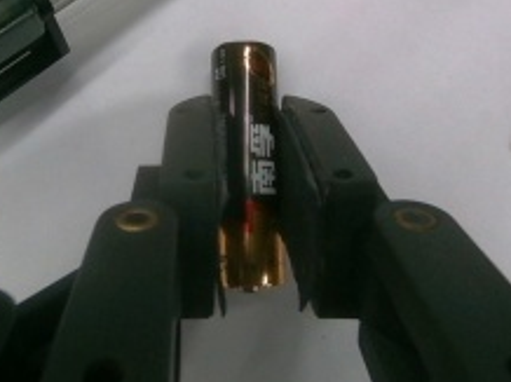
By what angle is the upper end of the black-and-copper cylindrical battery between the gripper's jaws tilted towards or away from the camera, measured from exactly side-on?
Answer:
6° away from the camera
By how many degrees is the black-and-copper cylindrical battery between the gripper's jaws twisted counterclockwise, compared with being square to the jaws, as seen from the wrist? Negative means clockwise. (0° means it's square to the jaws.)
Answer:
1
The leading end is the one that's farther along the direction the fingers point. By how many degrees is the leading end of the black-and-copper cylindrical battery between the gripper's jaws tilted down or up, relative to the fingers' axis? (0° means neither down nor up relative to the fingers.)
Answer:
61° up
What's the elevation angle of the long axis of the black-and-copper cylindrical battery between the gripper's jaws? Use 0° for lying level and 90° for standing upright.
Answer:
2°
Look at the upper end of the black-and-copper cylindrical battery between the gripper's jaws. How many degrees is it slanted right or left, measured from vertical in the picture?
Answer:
2° left
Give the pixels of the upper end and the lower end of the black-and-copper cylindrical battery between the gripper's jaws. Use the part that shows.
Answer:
(x=245, y=42) and (x=254, y=291)
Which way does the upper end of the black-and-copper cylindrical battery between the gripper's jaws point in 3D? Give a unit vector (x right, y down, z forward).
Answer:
[-0.03, -1.00, 0.04]
